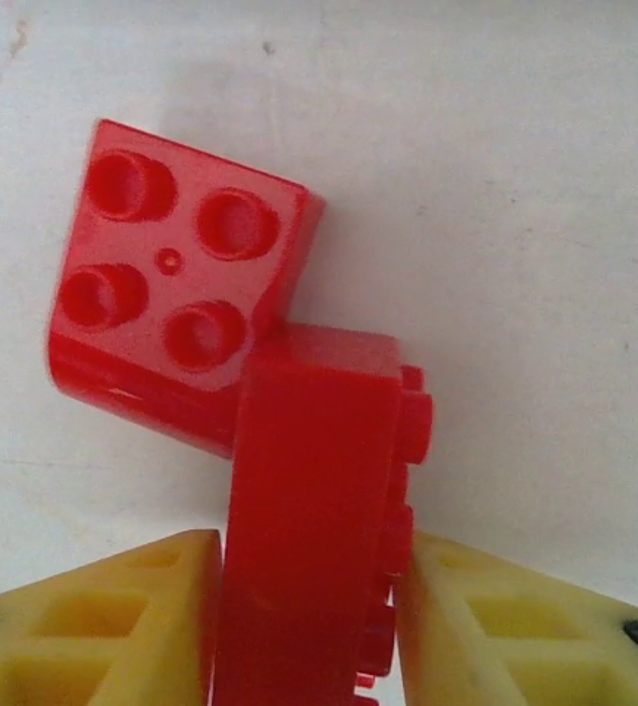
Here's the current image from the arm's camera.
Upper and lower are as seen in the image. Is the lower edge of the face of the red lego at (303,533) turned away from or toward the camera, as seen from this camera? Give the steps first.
Normal (right, down, forward): (-0.03, 0.17, -0.98)
Result: Away.
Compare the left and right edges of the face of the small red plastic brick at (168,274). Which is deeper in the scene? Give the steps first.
Normal (right, down, forward): (-0.14, 0.16, -0.98)
Result: Left.
